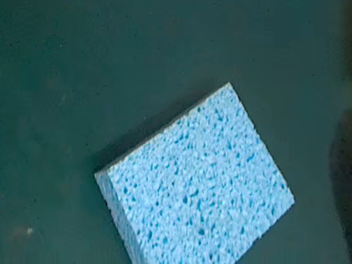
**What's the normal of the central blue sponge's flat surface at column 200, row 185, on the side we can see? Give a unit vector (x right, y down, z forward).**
x=0.57, y=-0.20, z=-0.80

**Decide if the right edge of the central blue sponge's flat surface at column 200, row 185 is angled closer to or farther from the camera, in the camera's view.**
Farther

